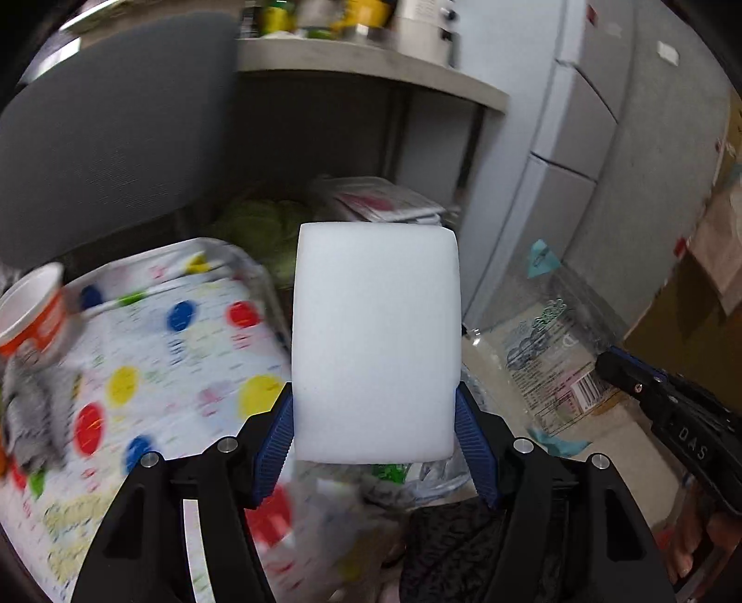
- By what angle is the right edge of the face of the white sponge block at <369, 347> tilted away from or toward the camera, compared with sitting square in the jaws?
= 3 degrees away
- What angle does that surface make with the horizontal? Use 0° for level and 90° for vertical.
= 40 degrees
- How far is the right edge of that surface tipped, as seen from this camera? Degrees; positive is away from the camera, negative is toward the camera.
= 3
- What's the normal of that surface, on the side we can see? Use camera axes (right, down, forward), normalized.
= [0.05, -0.16, -0.98]
